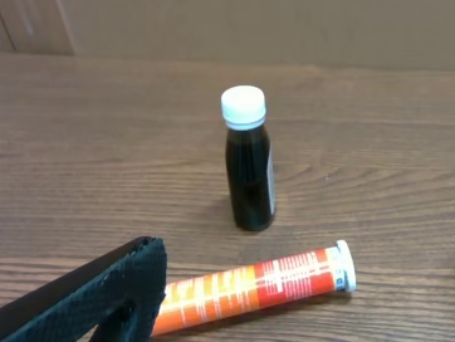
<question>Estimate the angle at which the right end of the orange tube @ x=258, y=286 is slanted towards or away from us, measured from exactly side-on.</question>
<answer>towards us by 3°</answer>
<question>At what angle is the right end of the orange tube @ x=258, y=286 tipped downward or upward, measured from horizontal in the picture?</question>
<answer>upward by 13°</answer>
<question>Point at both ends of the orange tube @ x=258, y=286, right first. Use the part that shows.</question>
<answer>x=352, y=263 and x=151, y=311</answer>
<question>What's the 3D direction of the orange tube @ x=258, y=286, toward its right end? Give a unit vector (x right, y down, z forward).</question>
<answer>(0.98, -0.16, -0.08)</answer>
